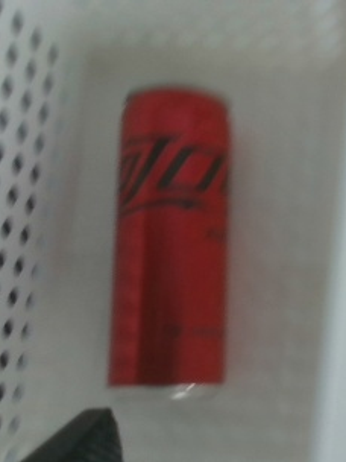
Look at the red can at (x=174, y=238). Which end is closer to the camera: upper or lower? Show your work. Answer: Ends: upper (x=180, y=87); lower (x=167, y=386)
Axis, lower to upper (right, down, forward): x=0.05, y=-0.99, z=0.15
Result: the lower end
